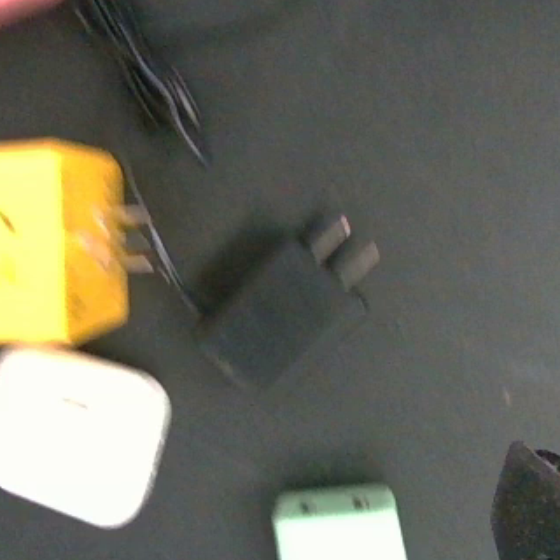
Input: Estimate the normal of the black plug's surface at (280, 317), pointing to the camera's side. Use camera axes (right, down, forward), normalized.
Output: x=-0.08, y=0.08, z=-0.99
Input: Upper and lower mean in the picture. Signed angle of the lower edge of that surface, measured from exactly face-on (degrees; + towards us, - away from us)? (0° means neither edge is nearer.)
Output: -7
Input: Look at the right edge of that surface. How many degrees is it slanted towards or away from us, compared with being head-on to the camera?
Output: Towards us by 5°.
